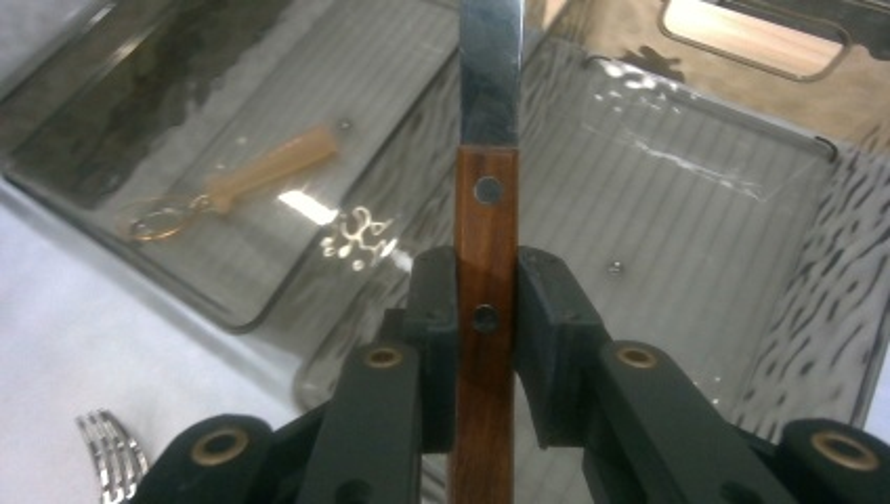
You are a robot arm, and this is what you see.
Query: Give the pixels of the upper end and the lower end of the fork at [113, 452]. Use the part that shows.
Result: [90, 410] and [136, 494]
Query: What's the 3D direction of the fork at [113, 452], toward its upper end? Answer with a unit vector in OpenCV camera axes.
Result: [-0.69, -0.63, 0.35]
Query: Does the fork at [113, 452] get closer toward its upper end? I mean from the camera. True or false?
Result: False.
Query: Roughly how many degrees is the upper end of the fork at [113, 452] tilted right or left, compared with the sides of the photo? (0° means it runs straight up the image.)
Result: Left by 29°.
